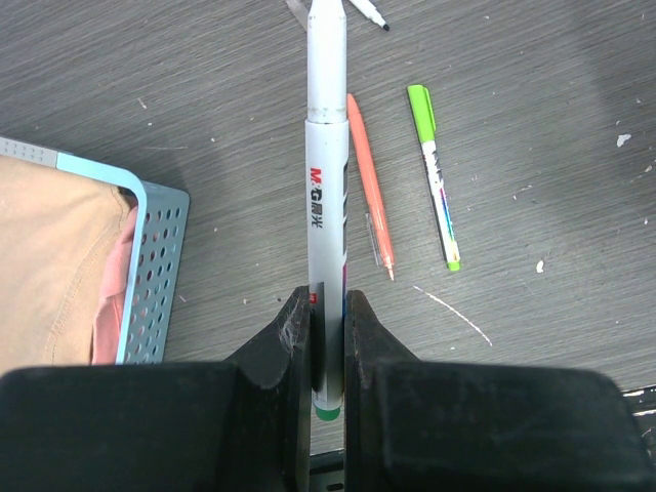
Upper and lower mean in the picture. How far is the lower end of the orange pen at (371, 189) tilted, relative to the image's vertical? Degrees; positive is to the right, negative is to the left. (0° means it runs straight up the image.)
12
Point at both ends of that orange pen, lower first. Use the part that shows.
(390, 280) and (350, 93)
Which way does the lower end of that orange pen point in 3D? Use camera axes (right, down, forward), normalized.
[0.22, 0.96, 0.14]
